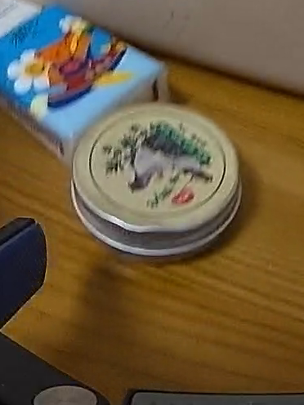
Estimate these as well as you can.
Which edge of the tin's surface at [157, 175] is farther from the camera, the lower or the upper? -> The upper edge
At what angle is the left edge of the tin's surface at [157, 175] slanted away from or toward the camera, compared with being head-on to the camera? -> 0 degrees
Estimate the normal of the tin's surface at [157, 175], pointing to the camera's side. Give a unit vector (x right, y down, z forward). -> x=-0.01, y=-0.59, z=-0.81
